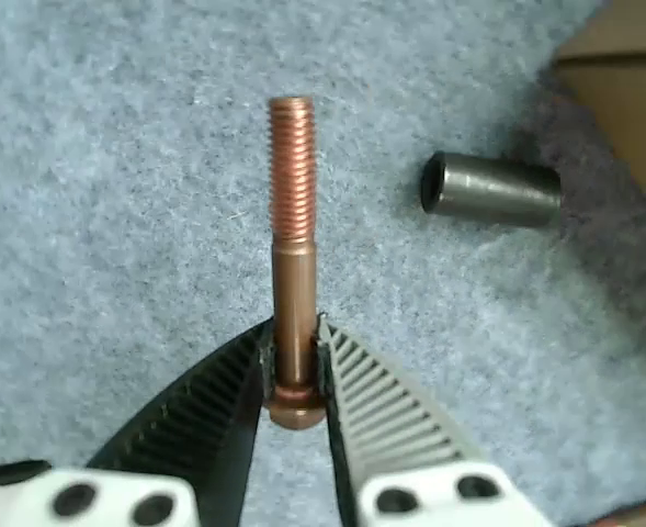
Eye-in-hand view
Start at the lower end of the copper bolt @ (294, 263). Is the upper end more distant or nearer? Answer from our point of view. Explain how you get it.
Ends: upper (291, 97); lower (297, 428)
Axis, lower to upper (right, down, forward): [0.01, -0.89, -0.46]
Result: Nearer
